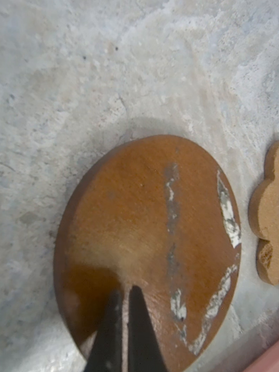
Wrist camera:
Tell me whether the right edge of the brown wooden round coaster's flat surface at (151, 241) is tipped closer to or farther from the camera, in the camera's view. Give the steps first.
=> Normal (right, down, forward): [0.59, 0.03, -0.81]
Result: Farther from the camera
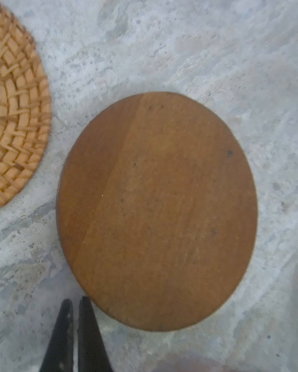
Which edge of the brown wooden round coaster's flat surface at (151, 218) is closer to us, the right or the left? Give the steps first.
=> Normal (right, down, forward): [0.49, -0.09, -0.86]
Result: The left edge
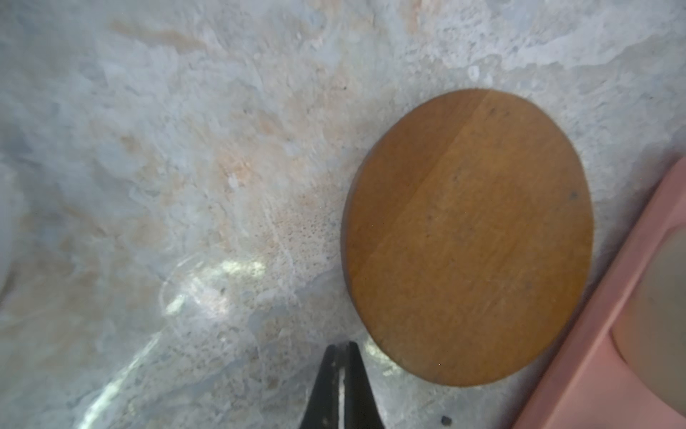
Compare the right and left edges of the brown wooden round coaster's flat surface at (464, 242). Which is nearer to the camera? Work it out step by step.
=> Normal (right, down, forward): [0.19, 0.03, -0.98]
Result: The left edge
